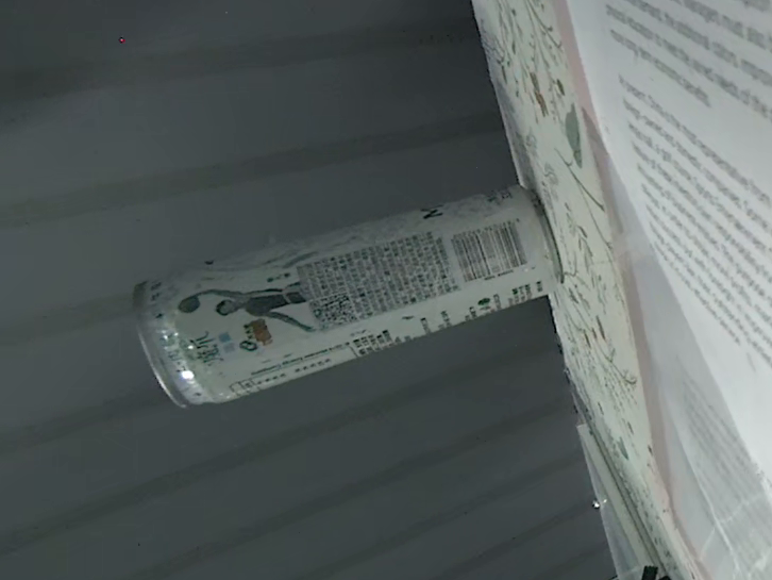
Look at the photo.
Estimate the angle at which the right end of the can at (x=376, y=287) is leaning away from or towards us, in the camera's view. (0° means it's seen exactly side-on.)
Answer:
towards us by 3 degrees
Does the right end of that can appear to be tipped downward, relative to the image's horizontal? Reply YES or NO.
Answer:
NO
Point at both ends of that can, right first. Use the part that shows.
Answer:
(x=550, y=232) and (x=148, y=359)
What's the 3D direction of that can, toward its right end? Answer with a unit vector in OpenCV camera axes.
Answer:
(0.94, -0.33, -0.04)
